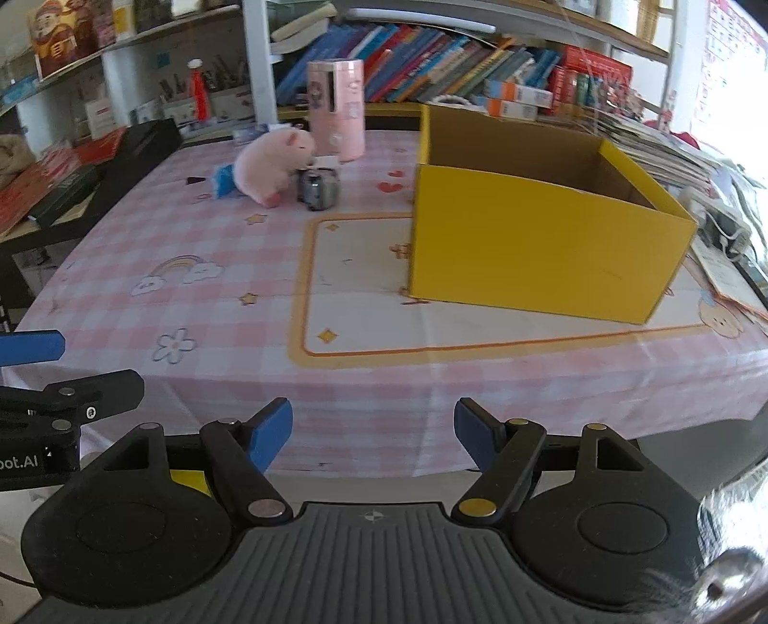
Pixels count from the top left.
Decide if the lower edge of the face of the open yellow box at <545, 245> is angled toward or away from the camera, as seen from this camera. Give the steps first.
Normal (right, down, forward): x=-0.13, y=0.70, z=-0.70
Result: Away
